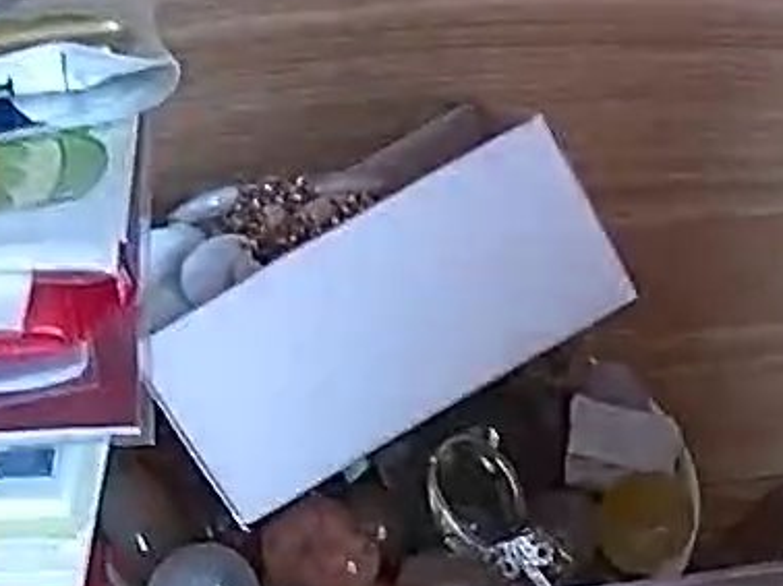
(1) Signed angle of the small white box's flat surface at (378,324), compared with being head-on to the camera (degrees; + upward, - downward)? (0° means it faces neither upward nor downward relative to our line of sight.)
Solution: -16
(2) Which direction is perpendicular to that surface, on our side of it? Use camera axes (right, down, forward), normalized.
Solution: [0.10, 0.25, -0.96]
